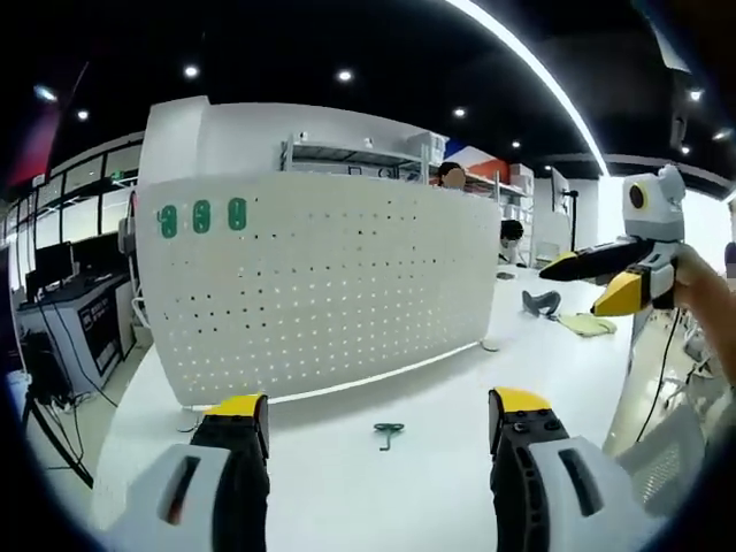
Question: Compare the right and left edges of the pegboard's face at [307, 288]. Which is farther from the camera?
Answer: right

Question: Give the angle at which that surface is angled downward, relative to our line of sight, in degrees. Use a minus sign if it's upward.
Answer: 15

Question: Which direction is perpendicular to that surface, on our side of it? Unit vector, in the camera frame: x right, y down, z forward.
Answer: [0.44, 0.21, -0.88]

